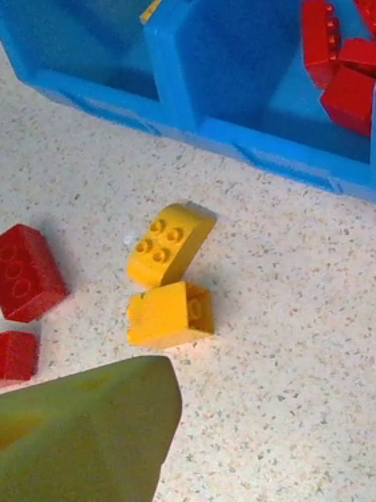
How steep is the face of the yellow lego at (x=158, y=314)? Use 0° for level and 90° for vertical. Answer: 1°
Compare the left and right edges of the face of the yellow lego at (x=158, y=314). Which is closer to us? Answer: Right
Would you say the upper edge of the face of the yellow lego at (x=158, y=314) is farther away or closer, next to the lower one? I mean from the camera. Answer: Farther away
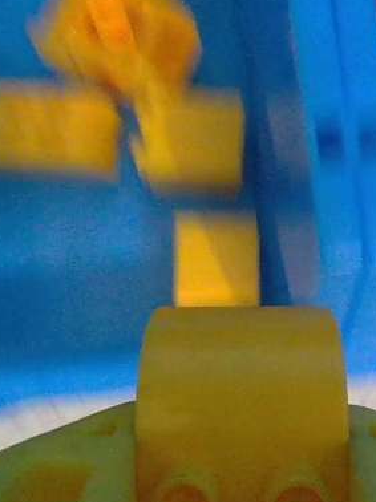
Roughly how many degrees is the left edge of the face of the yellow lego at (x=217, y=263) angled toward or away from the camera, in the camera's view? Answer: 0°
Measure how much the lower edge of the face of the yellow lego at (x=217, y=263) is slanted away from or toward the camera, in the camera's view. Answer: 6° toward
